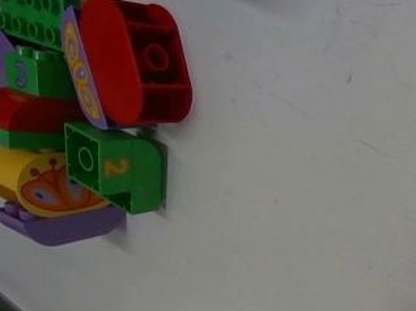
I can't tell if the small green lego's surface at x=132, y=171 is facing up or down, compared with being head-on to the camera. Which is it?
down
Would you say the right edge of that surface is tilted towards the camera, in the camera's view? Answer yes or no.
no
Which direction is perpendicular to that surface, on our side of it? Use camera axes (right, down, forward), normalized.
(0.62, 0.30, -0.72)
